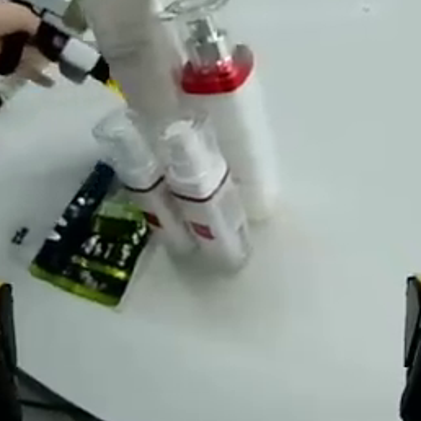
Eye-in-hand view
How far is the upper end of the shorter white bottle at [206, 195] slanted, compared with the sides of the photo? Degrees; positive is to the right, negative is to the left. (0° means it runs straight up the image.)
-21
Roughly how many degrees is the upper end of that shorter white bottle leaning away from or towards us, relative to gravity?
6 deg away
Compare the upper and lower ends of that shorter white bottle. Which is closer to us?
upper
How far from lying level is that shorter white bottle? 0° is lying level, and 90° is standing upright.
84 deg
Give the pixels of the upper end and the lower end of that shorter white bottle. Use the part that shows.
[178, 120] and [235, 270]
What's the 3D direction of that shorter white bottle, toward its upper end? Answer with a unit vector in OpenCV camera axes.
[-0.27, -0.69, -0.67]
